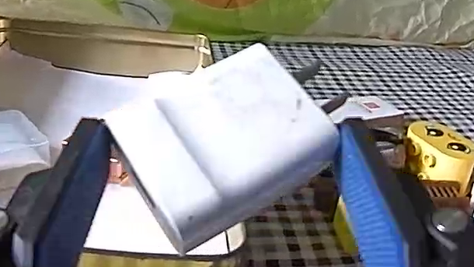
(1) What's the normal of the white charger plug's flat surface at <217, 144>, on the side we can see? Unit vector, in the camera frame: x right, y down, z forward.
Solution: [0.11, -0.49, -0.87]
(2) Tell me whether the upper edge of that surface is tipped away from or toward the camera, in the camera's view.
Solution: away from the camera
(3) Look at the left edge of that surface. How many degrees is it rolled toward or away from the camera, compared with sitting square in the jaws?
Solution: 4° toward the camera
